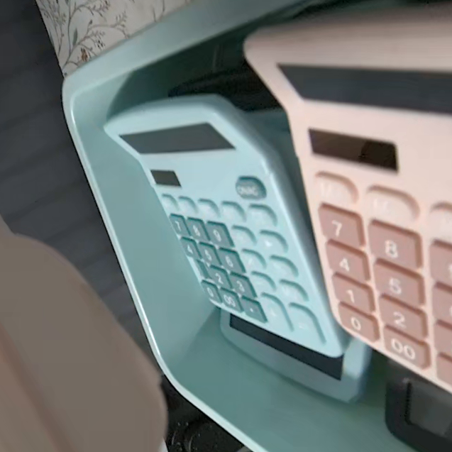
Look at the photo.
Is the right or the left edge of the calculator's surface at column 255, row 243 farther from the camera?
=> Left.
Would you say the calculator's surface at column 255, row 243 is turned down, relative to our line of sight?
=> Yes.
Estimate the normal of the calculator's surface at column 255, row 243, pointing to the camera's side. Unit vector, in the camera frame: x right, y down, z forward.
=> x=-0.70, y=0.54, z=-0.47
